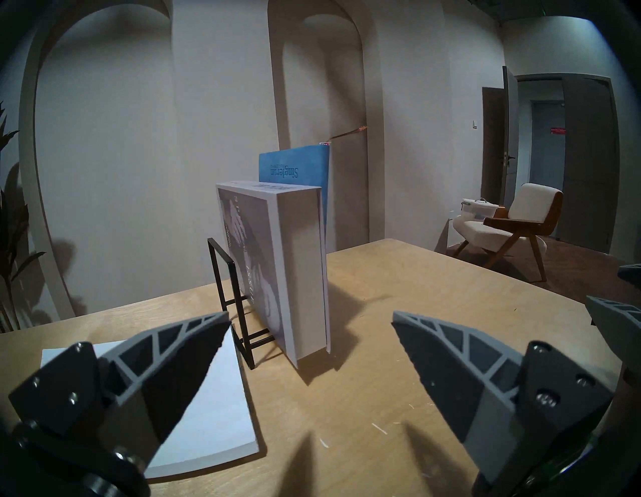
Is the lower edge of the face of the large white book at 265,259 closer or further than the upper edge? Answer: further
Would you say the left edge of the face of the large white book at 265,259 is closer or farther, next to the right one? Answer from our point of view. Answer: farther
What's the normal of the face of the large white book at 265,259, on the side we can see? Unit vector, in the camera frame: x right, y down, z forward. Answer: x=-0.85, y=0.23, z=-0.48
